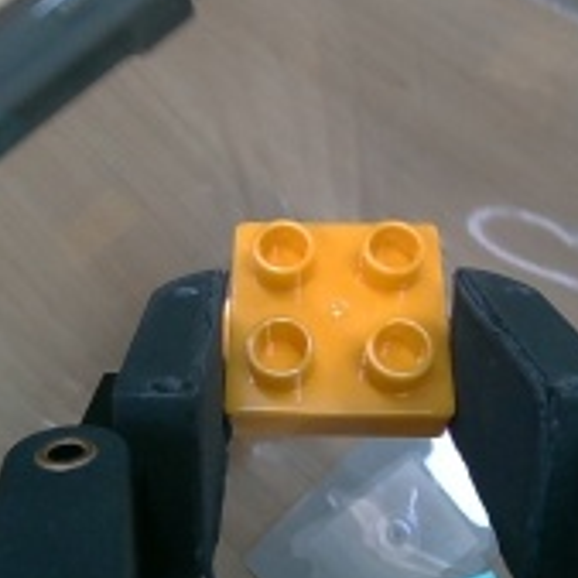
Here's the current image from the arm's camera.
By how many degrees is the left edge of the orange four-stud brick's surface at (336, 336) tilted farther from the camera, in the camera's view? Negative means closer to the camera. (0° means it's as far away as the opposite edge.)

-4

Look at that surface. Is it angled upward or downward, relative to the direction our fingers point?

up

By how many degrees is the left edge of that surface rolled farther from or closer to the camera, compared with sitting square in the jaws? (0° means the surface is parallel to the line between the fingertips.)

farther by 1°

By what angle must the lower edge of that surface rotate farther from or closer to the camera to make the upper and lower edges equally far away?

turn it farther from the camera by 24°

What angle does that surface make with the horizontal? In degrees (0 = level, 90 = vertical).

8°

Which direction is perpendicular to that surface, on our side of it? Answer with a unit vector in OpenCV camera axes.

(0.00, -0.46, -0.89)

